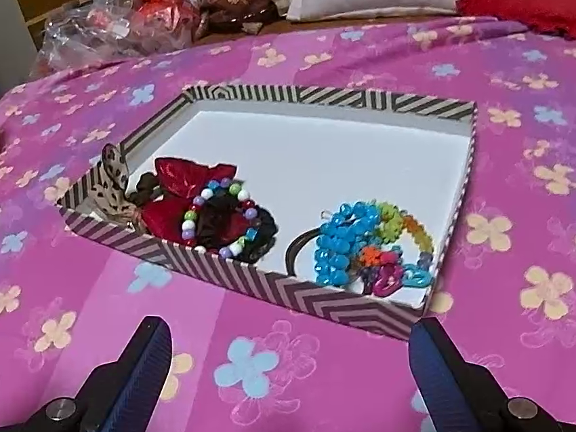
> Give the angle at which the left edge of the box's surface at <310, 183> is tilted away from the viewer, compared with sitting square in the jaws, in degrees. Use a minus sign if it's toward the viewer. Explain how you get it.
Normal (right, down, forward): (-0.18, -0.74, -0.65)
Line between the fingertips: (1.00, 0.00, 0.01)
Result: 11
